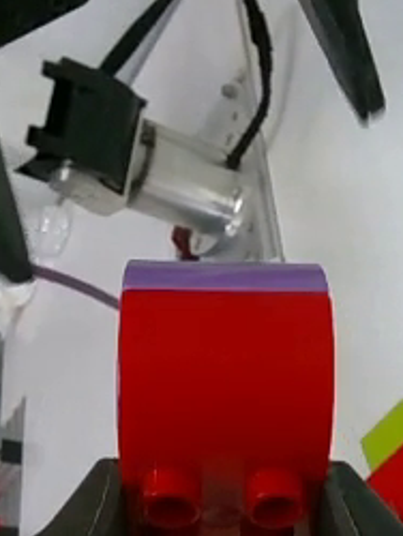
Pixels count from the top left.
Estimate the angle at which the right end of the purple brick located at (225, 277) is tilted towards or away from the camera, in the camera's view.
0°

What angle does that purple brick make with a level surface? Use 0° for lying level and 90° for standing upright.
59°

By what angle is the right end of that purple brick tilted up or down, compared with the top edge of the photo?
down by 1°

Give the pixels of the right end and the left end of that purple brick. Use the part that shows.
(327, 279) and (123, 274)

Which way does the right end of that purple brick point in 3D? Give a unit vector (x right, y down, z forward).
x=1.00, y=0.02, z=-0.03

